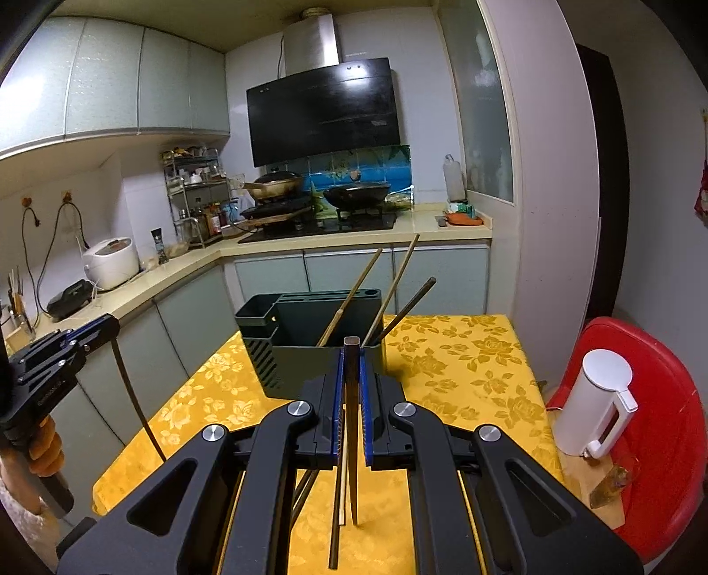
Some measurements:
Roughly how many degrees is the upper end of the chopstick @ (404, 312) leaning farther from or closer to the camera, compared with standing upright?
19 degrees closer to the camera

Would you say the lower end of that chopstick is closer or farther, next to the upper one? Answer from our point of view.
farther

